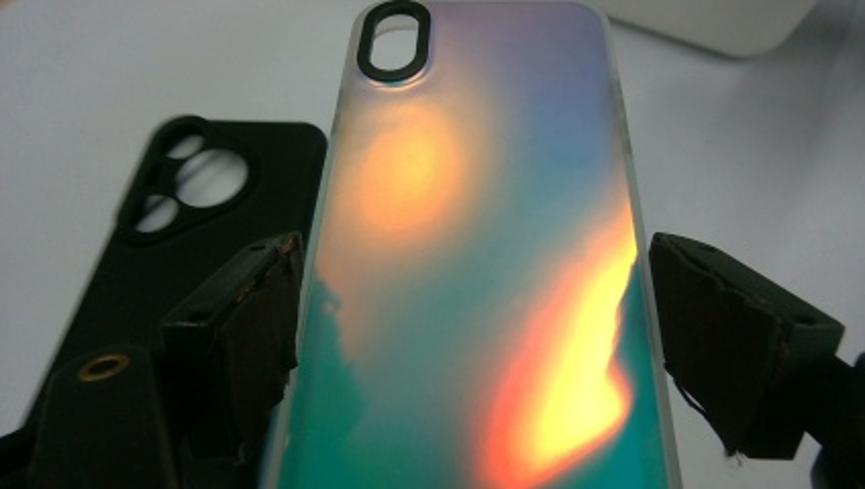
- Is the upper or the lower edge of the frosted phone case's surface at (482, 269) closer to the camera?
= the lower edge
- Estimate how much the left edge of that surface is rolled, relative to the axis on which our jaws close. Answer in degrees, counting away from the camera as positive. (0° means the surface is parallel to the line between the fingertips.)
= 2
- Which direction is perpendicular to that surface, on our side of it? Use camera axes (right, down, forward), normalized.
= (-0.04, -0.36, -0.93)
